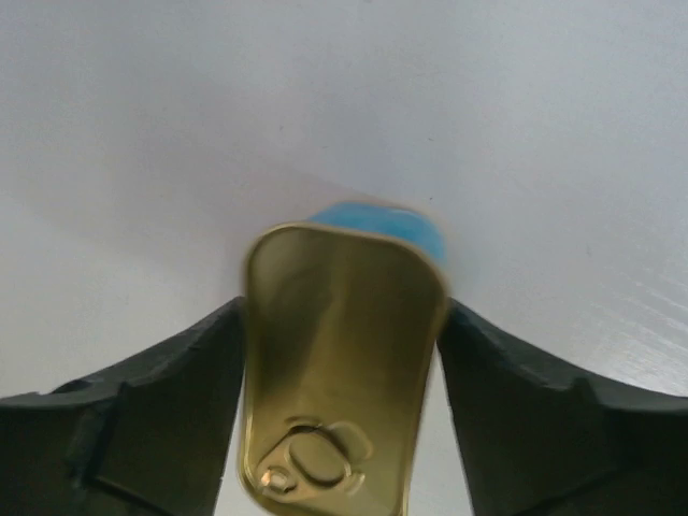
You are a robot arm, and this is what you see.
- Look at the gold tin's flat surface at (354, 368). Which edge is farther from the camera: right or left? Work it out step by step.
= Normal (right, down, forward): x=-0.17, y=0.21, z=-0.96
Result: the left edge
